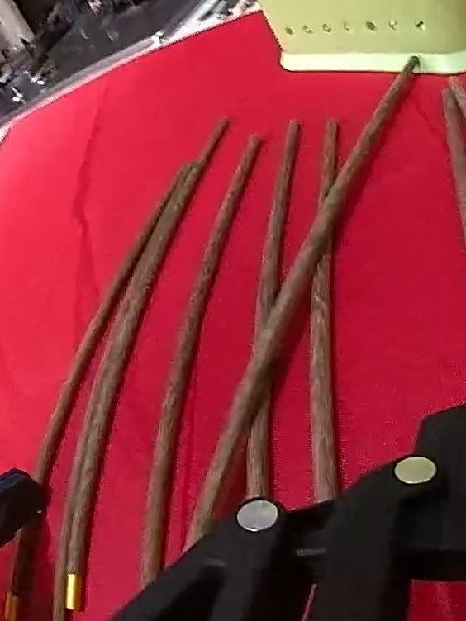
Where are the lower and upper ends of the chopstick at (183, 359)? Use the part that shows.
(150, 588) and (257, 136)
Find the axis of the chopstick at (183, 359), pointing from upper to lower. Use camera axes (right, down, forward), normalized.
[-0.25, 0.87, -0.42]
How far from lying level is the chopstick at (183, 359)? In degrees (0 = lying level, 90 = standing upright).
0°
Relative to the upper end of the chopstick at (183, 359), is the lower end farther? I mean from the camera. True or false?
false
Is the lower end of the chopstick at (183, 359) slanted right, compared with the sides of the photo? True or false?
false
